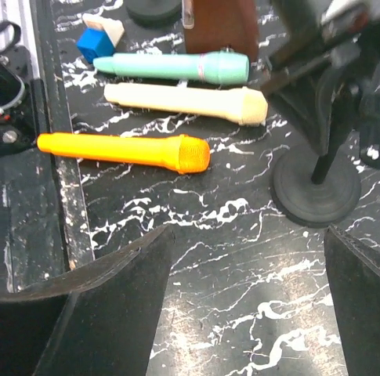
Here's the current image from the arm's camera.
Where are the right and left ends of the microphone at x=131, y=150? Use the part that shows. x=210, y=156 and x=37, y=142
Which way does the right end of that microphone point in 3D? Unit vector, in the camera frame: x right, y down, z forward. [0.93, 0.10, -0.36]
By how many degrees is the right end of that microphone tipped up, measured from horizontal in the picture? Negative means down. -5
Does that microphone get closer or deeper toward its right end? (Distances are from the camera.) Closer.
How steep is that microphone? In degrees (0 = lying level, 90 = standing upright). 5°.
